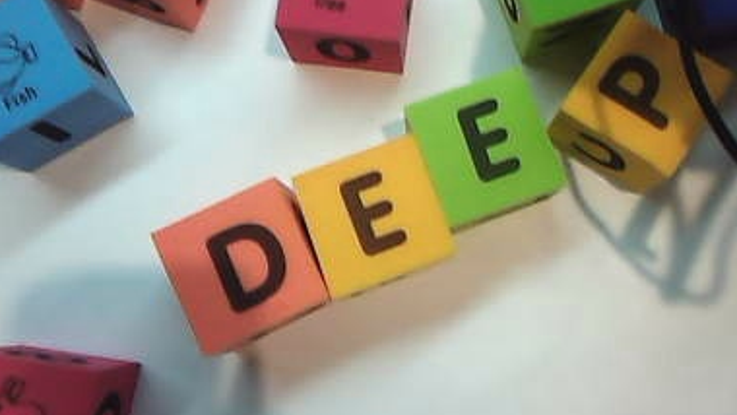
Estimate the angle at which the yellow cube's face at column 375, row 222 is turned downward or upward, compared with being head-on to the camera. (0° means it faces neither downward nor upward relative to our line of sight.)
Up by 6 degrees.
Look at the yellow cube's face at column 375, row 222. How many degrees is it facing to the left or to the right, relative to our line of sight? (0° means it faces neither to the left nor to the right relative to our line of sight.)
Left by 3 degrees.
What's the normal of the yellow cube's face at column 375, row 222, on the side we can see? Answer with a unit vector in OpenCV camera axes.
[-0.05, -0.11, -0.99]
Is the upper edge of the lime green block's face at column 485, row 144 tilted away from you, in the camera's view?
Yes.
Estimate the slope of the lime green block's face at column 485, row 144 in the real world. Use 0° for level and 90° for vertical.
1 degree.
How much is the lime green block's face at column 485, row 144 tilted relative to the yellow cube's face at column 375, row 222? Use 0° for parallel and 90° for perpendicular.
1 degree.
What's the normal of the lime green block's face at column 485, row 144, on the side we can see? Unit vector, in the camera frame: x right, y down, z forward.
[-0.04, -0.09, -0.99]
